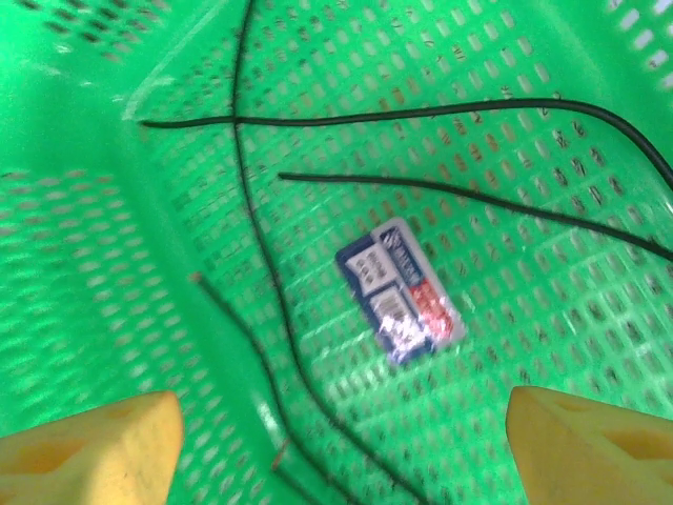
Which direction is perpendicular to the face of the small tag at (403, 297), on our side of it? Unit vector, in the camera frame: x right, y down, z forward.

x=-0.35, y=0.12, z=-0.93

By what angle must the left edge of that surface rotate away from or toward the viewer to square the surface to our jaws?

Turn it toward the viewer by 20°.

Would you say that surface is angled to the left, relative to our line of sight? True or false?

True.

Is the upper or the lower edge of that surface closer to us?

Upper.

